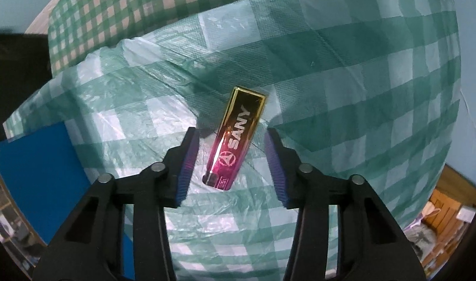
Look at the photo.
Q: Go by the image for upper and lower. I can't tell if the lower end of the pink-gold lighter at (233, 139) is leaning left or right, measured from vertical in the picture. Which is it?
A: left
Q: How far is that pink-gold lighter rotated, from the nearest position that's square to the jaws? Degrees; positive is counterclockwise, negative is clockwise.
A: -17
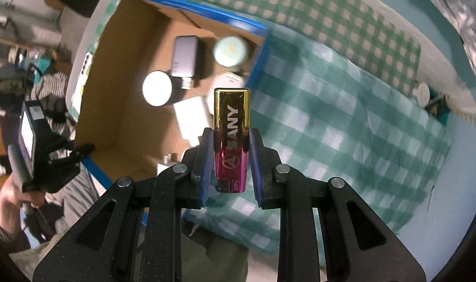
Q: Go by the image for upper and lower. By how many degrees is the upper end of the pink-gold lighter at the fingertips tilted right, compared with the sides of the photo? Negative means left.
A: 2
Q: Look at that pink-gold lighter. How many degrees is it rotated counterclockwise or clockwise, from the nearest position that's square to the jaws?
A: 2° clockwise
